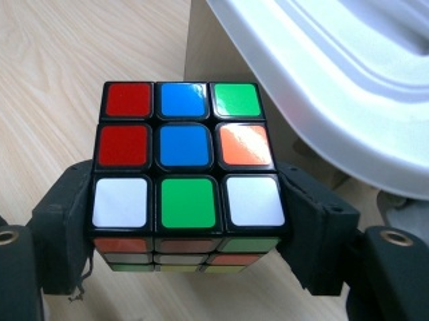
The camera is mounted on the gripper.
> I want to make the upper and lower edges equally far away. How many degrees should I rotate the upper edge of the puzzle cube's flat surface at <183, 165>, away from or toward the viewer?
turn it 24° toward the viewer
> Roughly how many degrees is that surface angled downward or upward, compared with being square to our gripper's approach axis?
43° upward
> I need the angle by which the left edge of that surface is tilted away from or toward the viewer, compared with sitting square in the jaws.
1° away from the viewer
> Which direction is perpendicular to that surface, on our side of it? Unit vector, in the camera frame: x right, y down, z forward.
x=0.17, y=-0.42, z=-0.89
